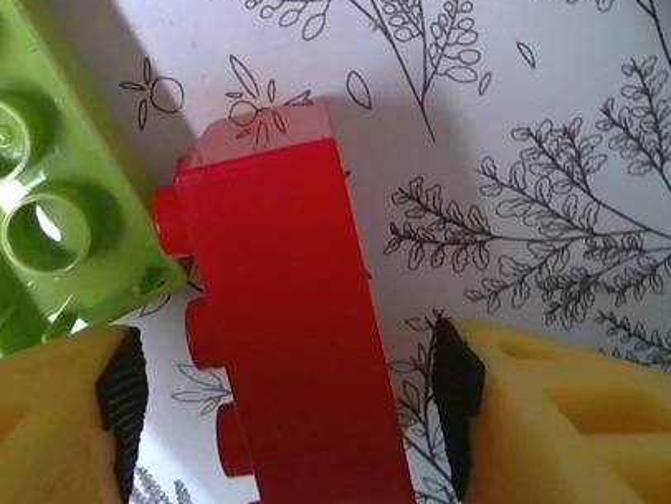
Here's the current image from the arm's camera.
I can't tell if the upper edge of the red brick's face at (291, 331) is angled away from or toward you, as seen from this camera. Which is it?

toward

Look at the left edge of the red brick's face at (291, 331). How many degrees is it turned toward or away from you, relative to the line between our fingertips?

2 deg away

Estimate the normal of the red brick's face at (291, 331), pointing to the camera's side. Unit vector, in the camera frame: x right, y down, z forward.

x=0.04, y=0.40, z=-0.91

